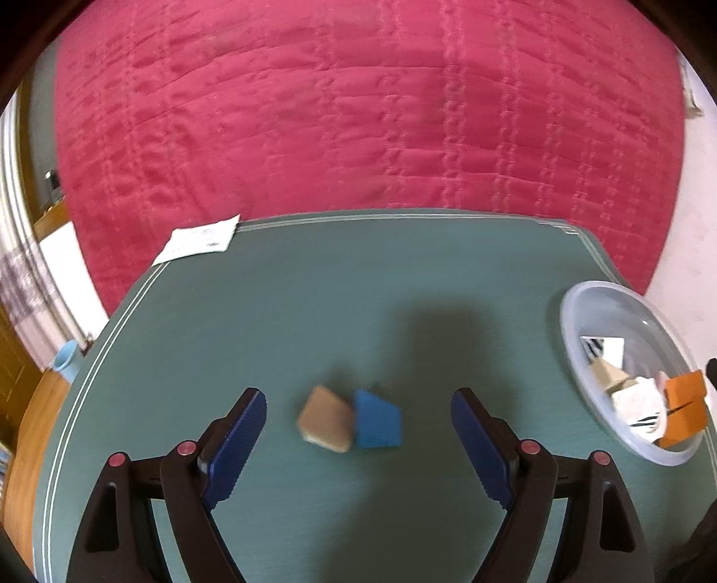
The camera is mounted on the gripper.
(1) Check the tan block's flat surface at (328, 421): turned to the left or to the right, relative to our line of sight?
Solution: right
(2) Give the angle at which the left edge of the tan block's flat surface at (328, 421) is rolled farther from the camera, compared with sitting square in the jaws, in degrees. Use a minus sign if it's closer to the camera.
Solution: -37
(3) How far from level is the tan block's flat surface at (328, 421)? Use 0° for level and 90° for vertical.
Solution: 44 deg
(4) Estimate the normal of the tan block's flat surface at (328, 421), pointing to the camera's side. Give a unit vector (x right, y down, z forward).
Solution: (0.61, -0.40, -0.69)
